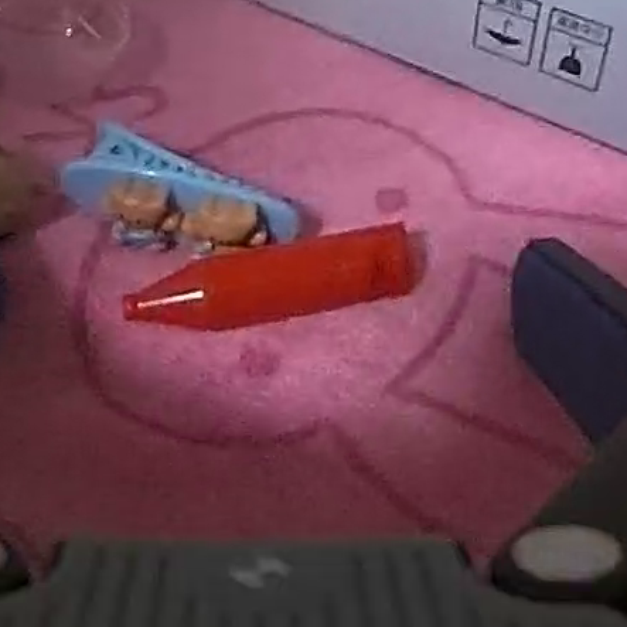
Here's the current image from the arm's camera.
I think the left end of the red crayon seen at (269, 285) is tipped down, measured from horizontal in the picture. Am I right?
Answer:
yep
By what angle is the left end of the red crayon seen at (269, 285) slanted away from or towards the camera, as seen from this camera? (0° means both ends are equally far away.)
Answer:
7 deg towards
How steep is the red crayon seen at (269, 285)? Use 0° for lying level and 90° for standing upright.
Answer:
3 deg
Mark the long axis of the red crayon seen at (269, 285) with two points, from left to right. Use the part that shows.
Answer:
(124, 311) and (414, 255)
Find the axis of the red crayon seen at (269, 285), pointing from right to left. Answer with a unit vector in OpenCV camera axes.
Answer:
(-0.97, 0.20, -0.16)
